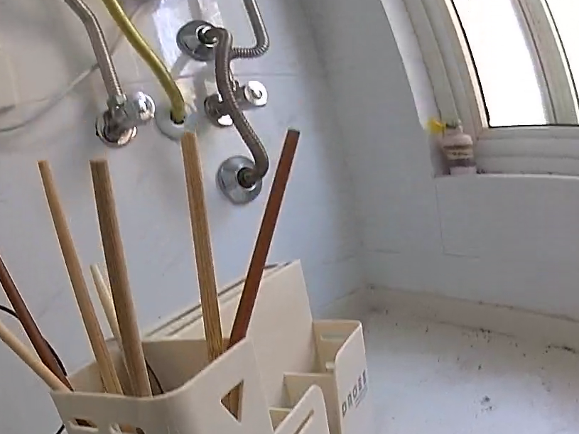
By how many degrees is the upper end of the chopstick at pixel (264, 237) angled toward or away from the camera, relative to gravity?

Away from the camera by 4 degrees.

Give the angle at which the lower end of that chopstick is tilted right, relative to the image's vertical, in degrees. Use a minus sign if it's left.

-15

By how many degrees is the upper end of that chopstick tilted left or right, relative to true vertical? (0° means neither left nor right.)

Right by 28 degrees.

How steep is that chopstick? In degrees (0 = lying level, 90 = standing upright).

61 degrees.

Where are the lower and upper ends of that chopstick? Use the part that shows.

(234, 347) and (294, 129)

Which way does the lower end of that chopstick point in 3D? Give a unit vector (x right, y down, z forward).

x=-0.27, y=0.96, z=-0.04

